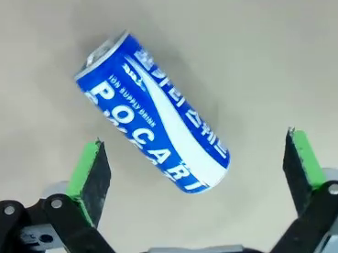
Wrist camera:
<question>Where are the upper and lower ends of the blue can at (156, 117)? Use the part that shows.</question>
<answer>(98, 47) and (216, 184)</answer>
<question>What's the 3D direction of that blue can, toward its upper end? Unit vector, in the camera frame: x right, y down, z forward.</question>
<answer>[-0.59, -0.68, -0.44]</answer>
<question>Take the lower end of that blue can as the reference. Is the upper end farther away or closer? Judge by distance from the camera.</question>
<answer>closer</answer>
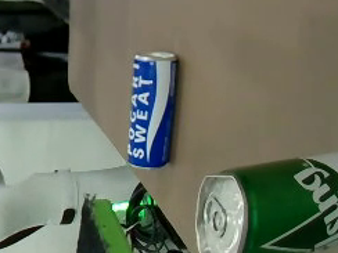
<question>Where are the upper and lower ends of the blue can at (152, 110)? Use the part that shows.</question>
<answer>(155, 52) and (148, 167)</answer>
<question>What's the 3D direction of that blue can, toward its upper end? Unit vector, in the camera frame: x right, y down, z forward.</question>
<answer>[0.07, -0.98, -0.21]</answer>
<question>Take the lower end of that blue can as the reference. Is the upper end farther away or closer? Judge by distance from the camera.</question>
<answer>closer</answer>
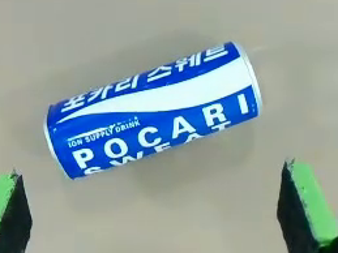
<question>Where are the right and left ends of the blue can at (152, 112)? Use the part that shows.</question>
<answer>(253, 72) and (50, 149)</answer>
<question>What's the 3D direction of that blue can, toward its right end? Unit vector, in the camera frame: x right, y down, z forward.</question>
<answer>[0.93, -0.36, -0.04]</answer>
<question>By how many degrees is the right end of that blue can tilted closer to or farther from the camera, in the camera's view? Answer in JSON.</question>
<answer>{"direction": "closer", "degrees": 3}</answer>
